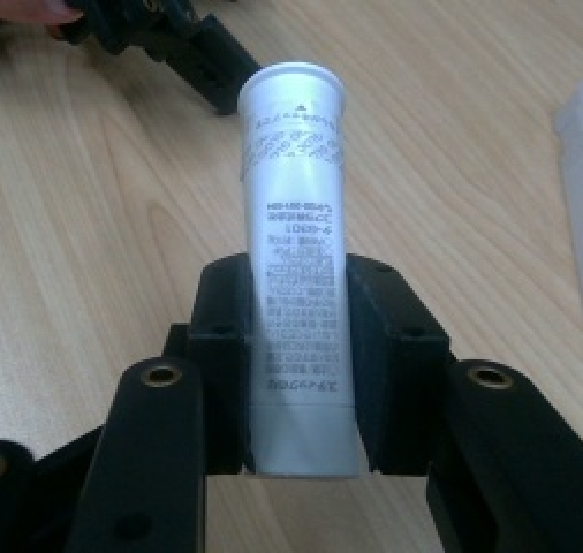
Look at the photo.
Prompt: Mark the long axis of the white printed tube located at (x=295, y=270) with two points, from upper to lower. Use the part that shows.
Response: (x=292, y=62) and (x=297, y=476)

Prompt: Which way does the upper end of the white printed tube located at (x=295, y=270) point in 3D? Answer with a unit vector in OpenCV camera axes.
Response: x=-0.01, y=-0.95, z=0.31

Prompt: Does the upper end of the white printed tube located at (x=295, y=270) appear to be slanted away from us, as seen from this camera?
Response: Yes

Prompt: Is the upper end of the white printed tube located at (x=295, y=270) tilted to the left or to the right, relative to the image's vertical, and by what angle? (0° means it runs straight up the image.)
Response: Left by 1 degree

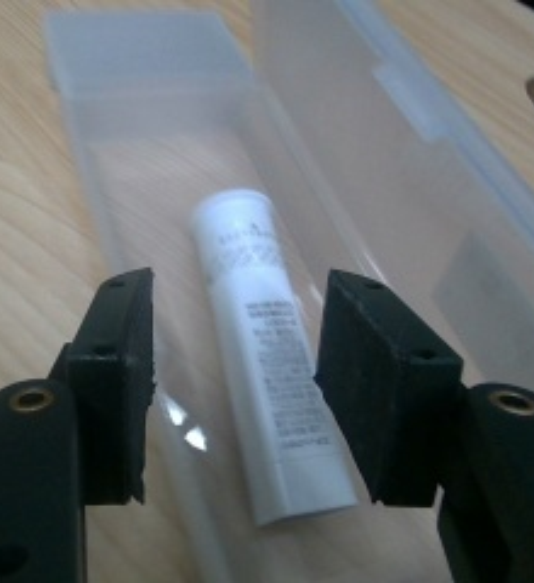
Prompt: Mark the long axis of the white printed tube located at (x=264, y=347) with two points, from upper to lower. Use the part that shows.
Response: (x=226, y=191) and (x=306, y=515)

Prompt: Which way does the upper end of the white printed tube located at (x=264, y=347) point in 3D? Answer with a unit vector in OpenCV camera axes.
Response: x=-0.23, y=-0.86, z=0.45

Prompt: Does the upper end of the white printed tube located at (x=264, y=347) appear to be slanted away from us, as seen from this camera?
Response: Yes

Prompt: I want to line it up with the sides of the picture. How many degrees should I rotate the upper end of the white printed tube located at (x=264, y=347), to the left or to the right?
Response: Turn it right by 14 degrees

